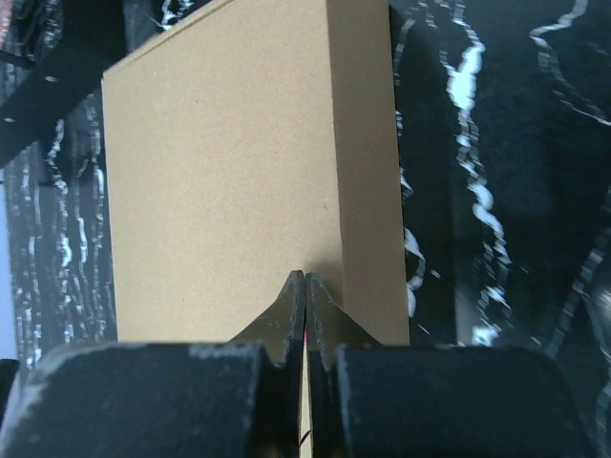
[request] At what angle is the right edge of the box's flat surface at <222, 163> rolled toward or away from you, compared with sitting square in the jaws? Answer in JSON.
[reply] {"direction": "toward", "degrees": 36}
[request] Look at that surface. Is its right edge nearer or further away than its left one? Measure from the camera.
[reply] Nearer
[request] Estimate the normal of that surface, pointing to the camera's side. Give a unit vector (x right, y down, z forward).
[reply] (-0.60, 0.03, -0.80)
